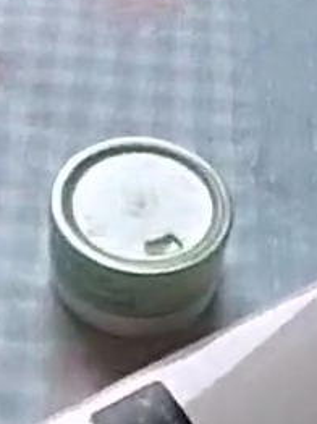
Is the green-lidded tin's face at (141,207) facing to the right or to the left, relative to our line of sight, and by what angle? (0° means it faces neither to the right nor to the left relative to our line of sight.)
To the right by 6°
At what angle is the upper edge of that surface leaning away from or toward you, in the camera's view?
Away from me by 39°
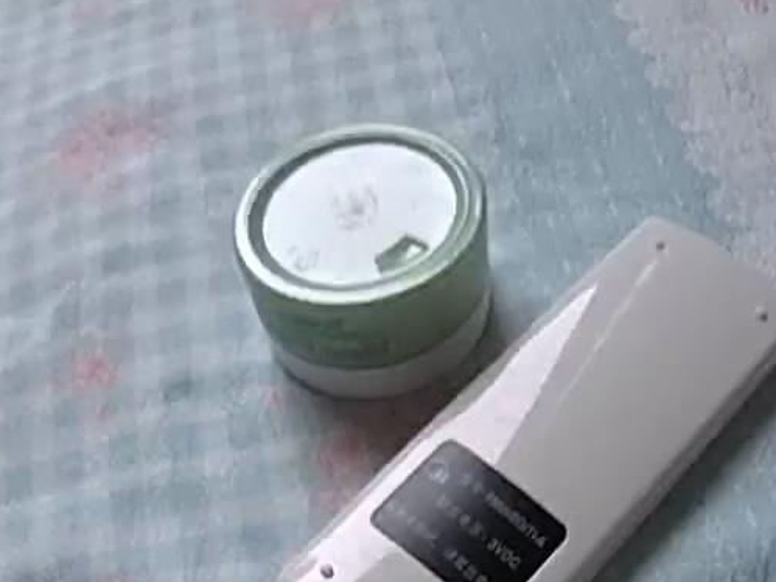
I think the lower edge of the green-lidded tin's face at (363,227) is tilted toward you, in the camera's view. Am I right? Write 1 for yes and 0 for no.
1
